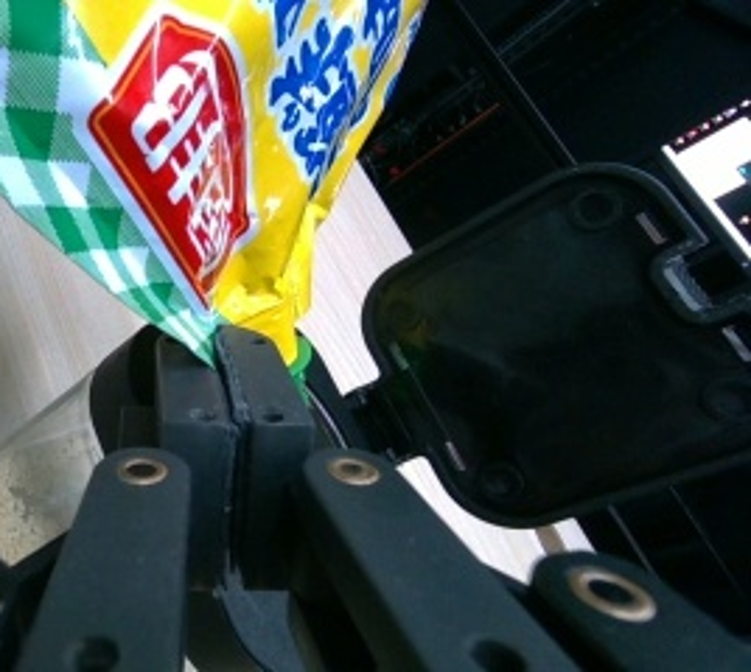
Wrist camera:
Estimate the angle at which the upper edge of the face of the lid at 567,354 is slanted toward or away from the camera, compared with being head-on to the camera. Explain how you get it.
Normal (right, down, forward): [-0.24, -0.02, -0.97]
Result: 0°.
